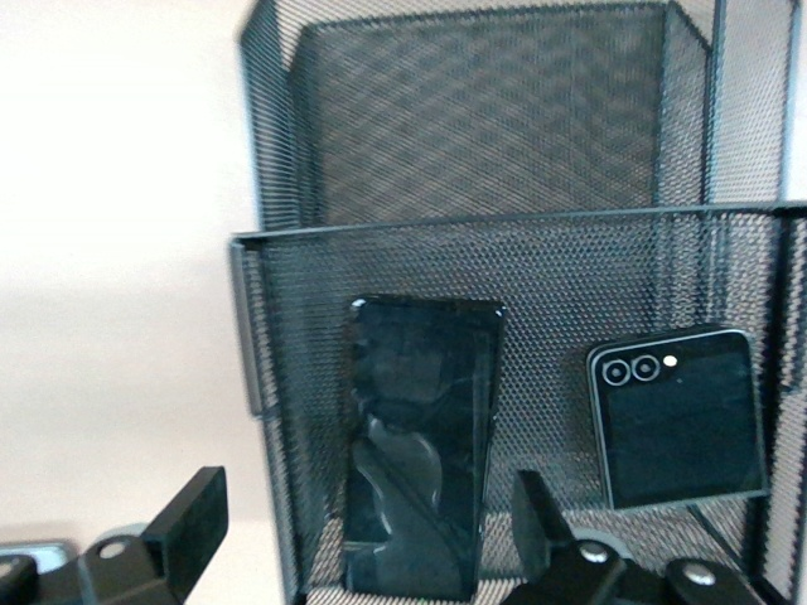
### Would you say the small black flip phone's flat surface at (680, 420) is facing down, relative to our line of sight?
yes

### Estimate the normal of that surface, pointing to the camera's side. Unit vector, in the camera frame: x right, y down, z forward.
[-0.08, 0.13, -0.99]

